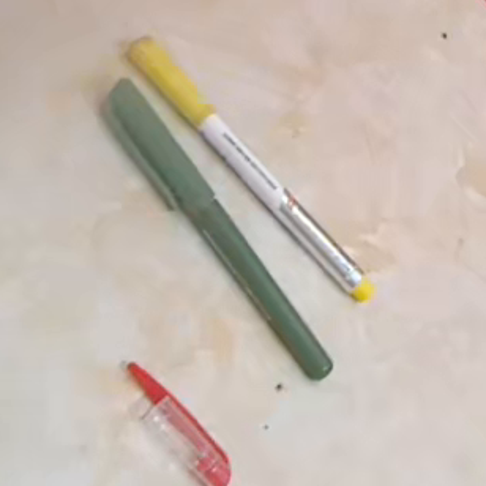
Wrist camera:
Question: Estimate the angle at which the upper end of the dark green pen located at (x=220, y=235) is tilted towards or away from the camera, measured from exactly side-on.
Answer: 6° away from the camera

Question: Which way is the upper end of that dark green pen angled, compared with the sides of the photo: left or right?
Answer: left

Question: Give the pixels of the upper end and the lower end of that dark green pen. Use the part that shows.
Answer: (x=109, y=88) and (x=327, y=376)

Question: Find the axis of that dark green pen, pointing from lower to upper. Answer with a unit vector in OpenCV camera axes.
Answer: (-0.61, -0.78, 0.09)

